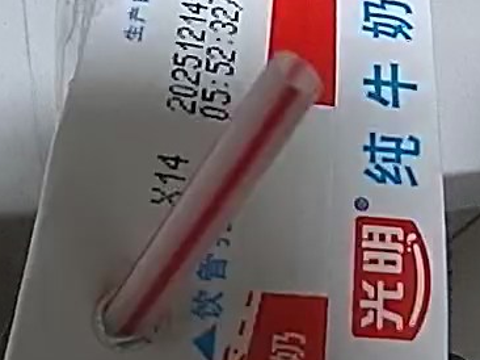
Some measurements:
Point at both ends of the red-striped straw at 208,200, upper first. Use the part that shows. 308,60 and 106,338
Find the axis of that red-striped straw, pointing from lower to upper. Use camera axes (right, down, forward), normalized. x=0.58, y=-0.81, z=-0.04
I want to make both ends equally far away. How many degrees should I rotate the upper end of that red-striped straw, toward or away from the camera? Turn it away from the camera by 5°
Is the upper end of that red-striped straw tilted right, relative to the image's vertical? Yep
